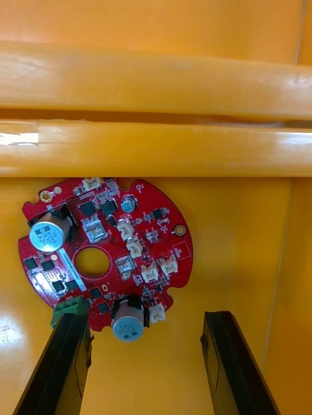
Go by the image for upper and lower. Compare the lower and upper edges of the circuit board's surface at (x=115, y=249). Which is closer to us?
upper
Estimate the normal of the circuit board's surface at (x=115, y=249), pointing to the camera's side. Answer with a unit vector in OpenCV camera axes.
(0.07, 0.31, -0.95)
